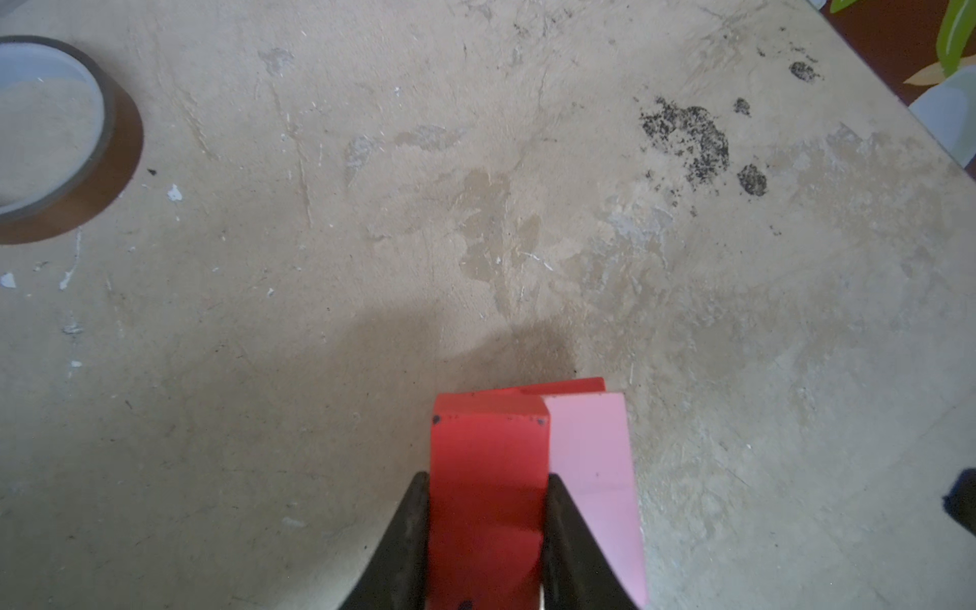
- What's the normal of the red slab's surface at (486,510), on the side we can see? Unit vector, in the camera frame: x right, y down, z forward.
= [0.02, -0.03, -1.00]
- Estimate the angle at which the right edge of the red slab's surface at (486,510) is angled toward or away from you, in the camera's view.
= Away by 1°.
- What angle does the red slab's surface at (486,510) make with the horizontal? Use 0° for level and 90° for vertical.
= 13°.
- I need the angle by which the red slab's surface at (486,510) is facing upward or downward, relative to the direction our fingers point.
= Up by 29°.
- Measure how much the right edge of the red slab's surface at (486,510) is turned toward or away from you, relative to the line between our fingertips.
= 0°.
